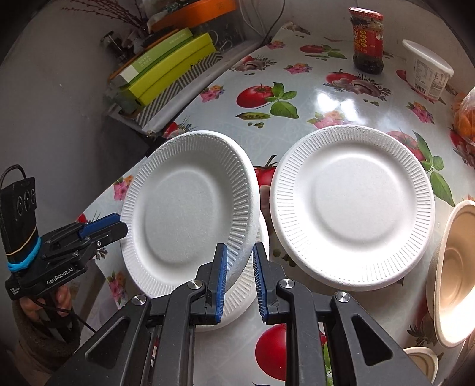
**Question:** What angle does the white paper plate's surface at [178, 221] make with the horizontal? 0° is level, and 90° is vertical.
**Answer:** 7°.

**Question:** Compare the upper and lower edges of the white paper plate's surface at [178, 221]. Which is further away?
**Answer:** Upper.

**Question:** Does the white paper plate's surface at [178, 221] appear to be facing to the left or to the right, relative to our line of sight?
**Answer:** Left.

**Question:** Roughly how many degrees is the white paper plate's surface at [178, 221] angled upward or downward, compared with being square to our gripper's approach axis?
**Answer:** Up by 32°.

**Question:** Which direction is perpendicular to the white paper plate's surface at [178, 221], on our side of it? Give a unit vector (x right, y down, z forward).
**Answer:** (-0.36, -0.32, -0.88)

